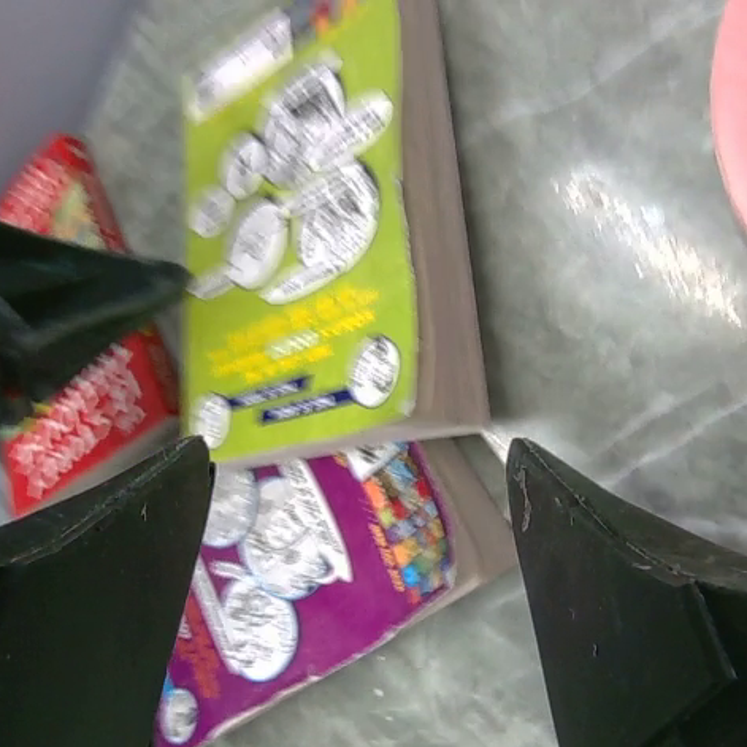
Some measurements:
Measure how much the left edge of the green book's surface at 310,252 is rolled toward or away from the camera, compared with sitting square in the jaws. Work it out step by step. Normal (right, down, forward): x=-0.63, y=-0.14, z=-0.77
Line between the fingertips: x=1.00, y=0.00, z=-0.02
Result: 38 degrees away from the camera
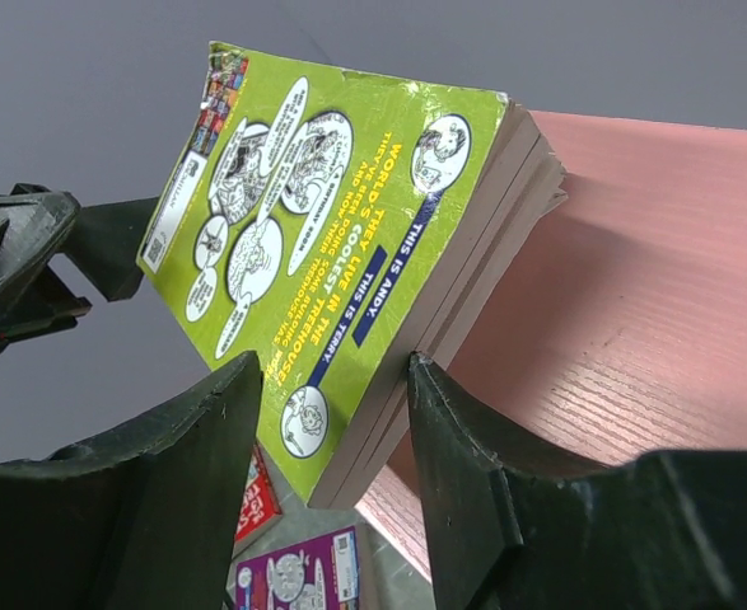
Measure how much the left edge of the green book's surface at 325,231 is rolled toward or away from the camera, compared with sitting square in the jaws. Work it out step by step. Normal (right, down, forward): x=-0.64, y=-0.20, z=-0.74
Line between the fingertips: x=1.00, y=0.00, z=0.03
Result: 42 degrees away from the camera
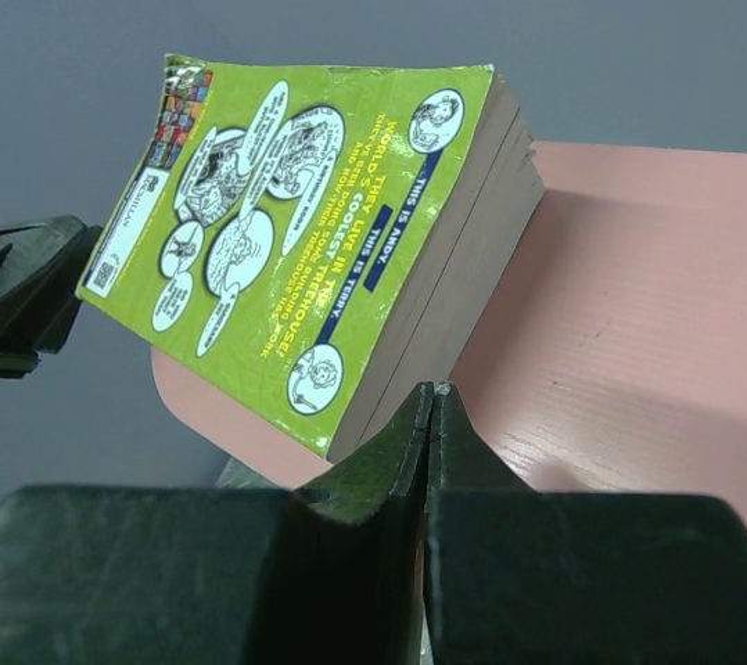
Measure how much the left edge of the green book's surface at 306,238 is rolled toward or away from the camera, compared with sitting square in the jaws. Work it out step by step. Normal (right, down, forward): x=-0.62, y=-0.28, z=-0.74
Line between the fingertips: x=0.99, y=0.00, z=-0.16
Result: 30 degrees away from the camera
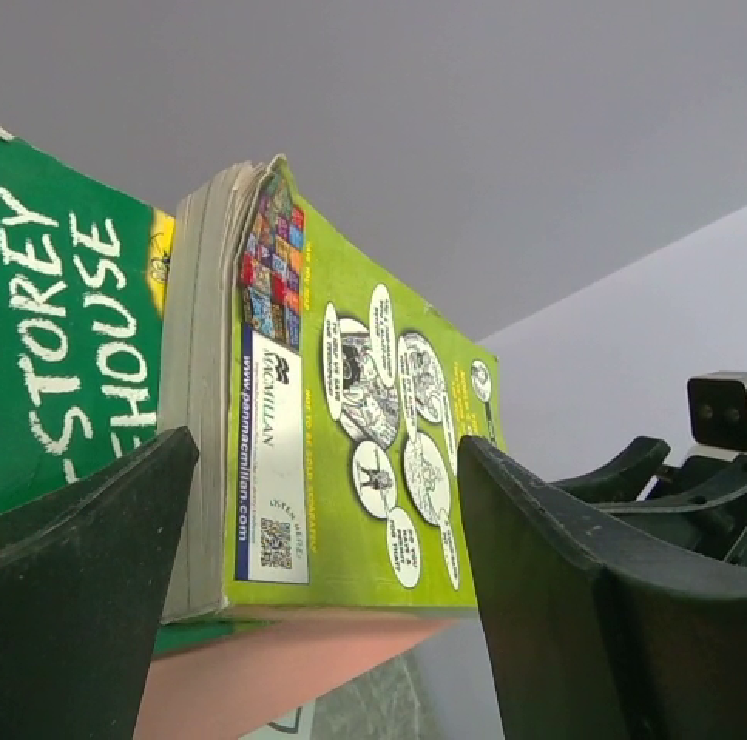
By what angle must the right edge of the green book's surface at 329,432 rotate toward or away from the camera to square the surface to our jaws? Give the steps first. Normal (right, down, forward): x=0.85, y=-0.26, z=-0.46
Line between the fingertips: x=1.00, y=0.01, z=0.04
Result: turn it 56 degrees toward the camera
